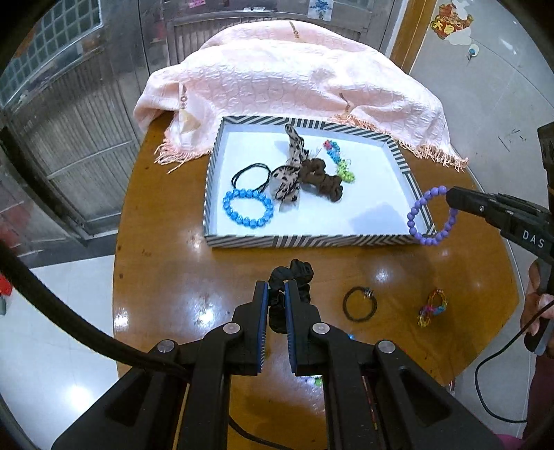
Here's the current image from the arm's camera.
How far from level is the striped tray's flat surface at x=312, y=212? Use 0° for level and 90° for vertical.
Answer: 1 degree
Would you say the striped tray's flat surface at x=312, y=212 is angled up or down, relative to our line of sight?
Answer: up
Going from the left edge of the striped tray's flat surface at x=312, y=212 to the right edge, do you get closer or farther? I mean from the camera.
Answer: farther
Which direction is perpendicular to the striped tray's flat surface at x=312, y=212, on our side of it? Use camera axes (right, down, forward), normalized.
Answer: (0.11, -0.46, -0.88)
